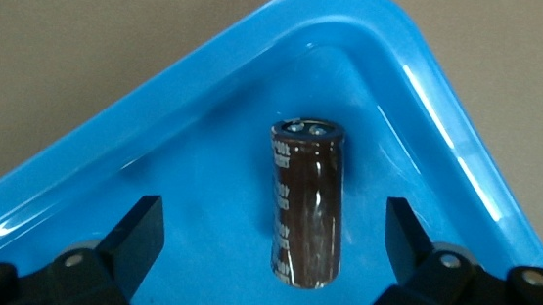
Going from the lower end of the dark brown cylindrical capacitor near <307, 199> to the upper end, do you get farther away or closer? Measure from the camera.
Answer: closer
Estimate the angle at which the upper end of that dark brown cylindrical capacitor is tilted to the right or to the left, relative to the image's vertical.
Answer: to the right by 1°
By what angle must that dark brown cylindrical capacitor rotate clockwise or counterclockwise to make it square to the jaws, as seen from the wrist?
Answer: turn it counterclockwise by 1°
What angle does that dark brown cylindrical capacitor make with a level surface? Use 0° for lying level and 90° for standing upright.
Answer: 3°
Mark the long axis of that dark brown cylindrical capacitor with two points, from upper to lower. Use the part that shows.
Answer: <307, 120> and <306, 288>
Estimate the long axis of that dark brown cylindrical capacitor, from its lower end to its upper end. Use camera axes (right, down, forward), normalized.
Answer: (-0.02, -0.92, -0.40)
